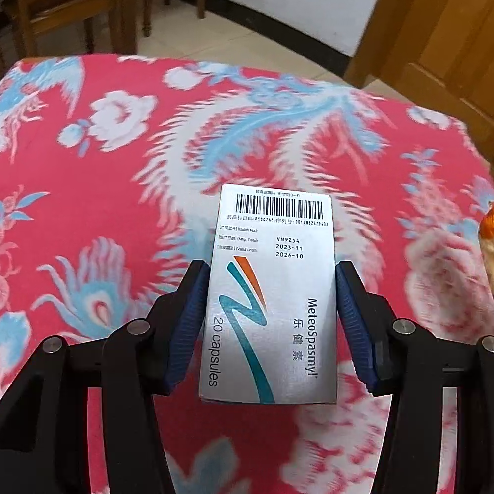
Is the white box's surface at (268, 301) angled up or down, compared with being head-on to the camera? Up
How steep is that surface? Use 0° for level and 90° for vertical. 7°
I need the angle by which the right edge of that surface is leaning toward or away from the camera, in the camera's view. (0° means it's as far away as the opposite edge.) 6° away
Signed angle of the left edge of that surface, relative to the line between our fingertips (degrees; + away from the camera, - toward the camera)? -6
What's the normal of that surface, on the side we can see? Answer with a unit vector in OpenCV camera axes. x=0.04, y=-0.38, z=-0.93
